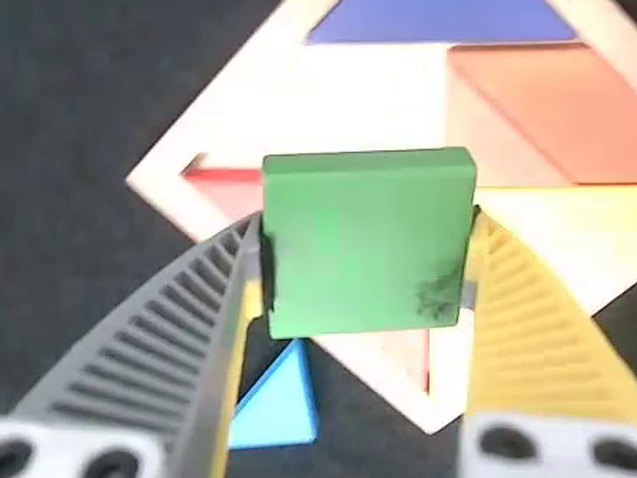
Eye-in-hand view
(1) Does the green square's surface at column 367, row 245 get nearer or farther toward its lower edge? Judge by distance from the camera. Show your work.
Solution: Normal (right, down, forward): x=0.04, y=0.60, z=-0.80
Result: Farther.
